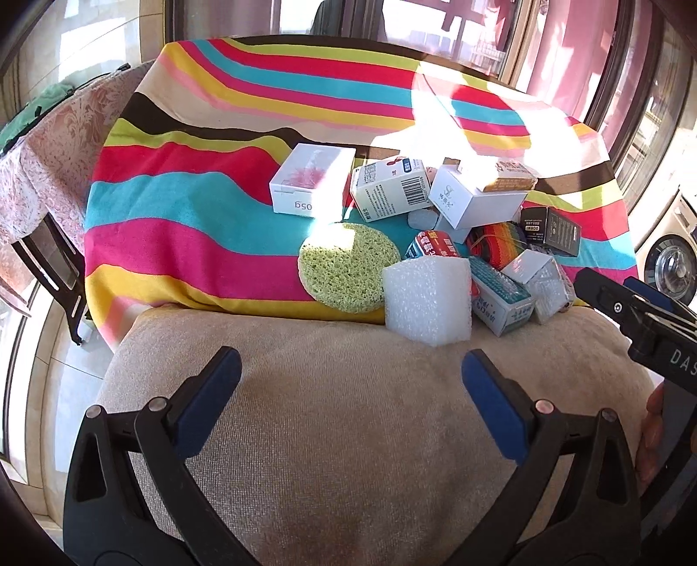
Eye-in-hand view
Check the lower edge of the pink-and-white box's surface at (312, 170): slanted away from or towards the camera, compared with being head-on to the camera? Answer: Towards.
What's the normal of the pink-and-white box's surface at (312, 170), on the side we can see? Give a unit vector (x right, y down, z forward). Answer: [0.10, -0.56, -0.82]
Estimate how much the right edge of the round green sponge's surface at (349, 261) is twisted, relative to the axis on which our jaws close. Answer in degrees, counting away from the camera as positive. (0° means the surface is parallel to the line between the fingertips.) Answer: 7
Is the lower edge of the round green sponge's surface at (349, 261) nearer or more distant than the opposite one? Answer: Nearer.
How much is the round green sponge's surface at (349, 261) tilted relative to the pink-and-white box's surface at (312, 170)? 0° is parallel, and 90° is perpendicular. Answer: 1 degree.
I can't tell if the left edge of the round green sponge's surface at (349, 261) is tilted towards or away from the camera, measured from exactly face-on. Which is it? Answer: Towards.
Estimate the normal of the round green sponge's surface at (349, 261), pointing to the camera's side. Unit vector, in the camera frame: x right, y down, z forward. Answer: [0.12, -0.57, -0.81]
